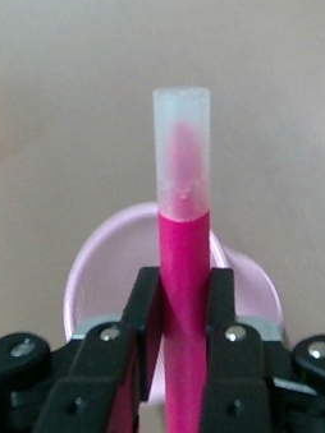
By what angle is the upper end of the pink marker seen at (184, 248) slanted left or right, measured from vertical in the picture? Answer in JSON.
{"direction": "left", "degrees": 1}

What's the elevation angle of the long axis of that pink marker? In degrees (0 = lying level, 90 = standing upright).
37 degrees

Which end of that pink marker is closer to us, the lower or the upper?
Upper

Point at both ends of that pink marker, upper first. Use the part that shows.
(182, 87) and (187, 432)

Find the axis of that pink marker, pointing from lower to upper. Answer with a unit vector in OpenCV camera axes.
[-0.03, -0.91, -0.41]

